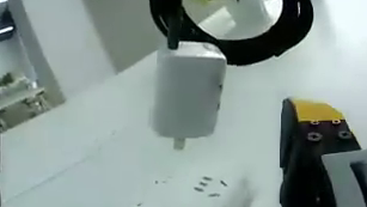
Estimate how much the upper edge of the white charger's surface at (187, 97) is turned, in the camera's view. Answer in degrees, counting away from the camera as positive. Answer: -23
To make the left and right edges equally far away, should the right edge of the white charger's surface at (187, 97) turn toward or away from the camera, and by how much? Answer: Turn it 1° toward the camera.
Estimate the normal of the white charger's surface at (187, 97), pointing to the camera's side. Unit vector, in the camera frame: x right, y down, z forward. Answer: (0.00, 0.41, -0.91)
